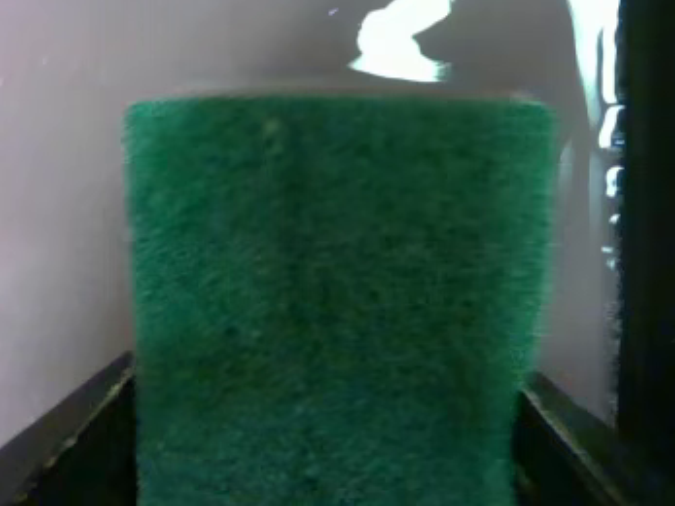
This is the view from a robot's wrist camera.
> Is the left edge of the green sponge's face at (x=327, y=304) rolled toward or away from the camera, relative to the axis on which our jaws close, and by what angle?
1 degree away
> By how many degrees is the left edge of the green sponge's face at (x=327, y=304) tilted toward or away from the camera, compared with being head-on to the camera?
0 degrees
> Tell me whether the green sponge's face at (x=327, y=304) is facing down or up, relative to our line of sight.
Down
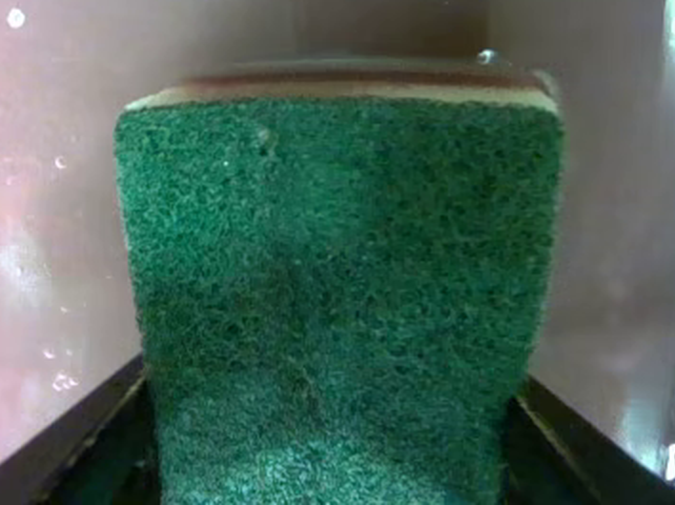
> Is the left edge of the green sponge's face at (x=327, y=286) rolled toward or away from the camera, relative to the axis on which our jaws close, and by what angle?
6 degrees away
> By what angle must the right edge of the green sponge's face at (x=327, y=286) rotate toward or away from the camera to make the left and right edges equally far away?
Turn it 6 degrees away from the camera
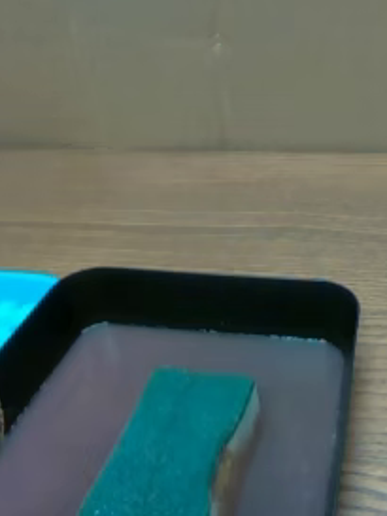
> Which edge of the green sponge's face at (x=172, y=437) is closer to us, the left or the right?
Right
